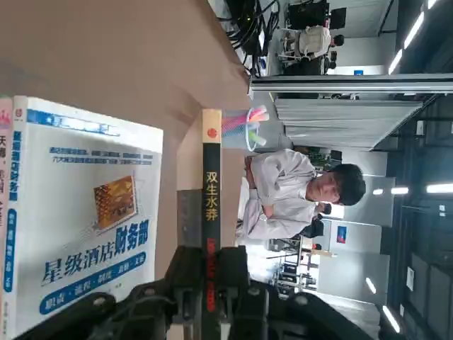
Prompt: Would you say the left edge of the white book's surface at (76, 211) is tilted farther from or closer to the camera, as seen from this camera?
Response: closer

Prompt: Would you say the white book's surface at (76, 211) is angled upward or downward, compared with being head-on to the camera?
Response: down

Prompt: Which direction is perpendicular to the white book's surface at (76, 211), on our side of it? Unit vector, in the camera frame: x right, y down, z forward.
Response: [0.94, 0.09, -0.34]

